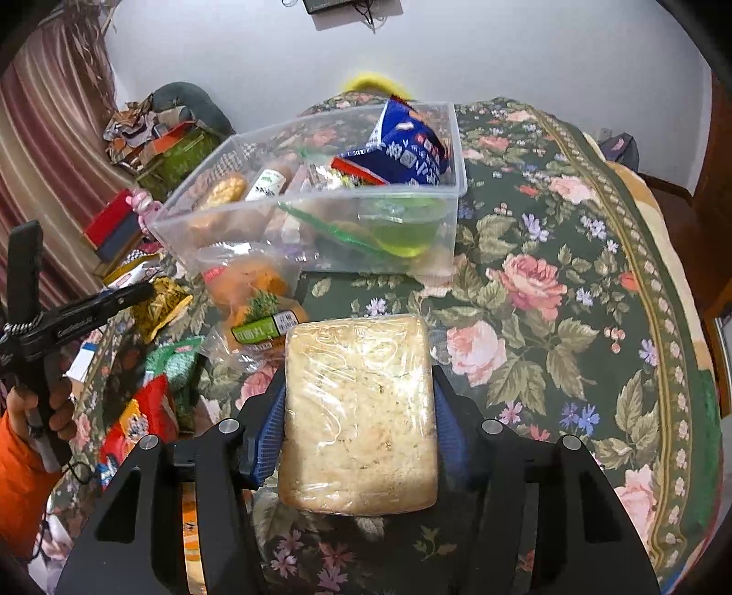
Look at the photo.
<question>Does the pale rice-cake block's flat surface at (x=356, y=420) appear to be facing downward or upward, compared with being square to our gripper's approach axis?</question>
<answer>up</answer>
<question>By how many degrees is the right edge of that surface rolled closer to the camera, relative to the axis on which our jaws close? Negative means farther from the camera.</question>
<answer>8</answer>
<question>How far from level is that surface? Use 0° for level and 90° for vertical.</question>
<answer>11°</answer>
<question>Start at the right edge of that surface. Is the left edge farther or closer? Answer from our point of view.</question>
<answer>farther</answer>
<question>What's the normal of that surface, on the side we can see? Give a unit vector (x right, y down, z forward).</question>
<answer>(-0.12, -0.49, -0.87)</answer>
